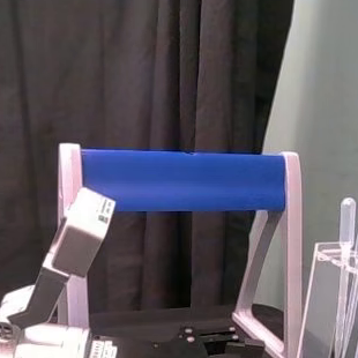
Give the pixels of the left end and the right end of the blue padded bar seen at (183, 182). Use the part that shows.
(80, 178) and (286, 186)
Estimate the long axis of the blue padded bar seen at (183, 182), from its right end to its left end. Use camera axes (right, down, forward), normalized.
(-0.94, -0.04, -0.35)
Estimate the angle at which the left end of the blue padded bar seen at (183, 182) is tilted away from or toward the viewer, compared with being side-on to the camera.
22° toward.
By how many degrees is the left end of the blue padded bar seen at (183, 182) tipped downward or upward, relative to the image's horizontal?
2° up.
